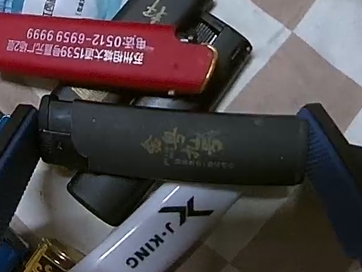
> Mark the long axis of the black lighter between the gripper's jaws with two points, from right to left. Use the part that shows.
<308, 154> and <35, 127>
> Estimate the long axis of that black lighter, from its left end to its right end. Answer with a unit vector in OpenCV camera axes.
x=0.99, y=0.10, z=-0.04
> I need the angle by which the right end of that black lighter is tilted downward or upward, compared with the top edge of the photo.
6 deg down.
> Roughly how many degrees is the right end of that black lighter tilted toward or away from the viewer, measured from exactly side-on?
4 deg toward.
